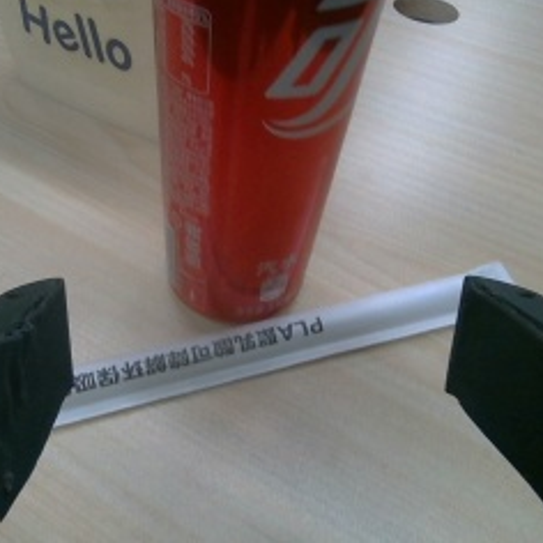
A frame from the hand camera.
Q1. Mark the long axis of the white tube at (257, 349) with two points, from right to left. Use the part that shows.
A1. (470, 295) and (51, 400)

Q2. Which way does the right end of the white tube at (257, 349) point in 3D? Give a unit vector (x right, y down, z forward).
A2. (0.92, -0.20, 0.33)

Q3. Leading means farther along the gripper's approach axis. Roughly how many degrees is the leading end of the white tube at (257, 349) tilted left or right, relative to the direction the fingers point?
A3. Right by 75 degrees

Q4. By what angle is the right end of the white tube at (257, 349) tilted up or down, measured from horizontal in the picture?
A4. Up by 14 degrees

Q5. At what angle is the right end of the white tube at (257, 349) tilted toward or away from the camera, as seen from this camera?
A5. Away from the camera by 18 degrees

